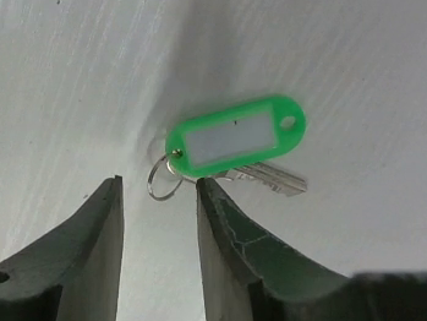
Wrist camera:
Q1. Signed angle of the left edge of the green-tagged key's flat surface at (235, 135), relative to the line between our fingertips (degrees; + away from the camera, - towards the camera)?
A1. -2

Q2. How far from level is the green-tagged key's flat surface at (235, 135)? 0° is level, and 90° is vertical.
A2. 1°.

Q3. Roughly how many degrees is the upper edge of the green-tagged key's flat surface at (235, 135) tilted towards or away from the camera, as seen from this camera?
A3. Towards by 28°.

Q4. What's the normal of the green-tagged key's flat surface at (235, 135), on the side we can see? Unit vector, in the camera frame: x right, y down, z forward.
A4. x=0.13, y=0.50, z=-0.85

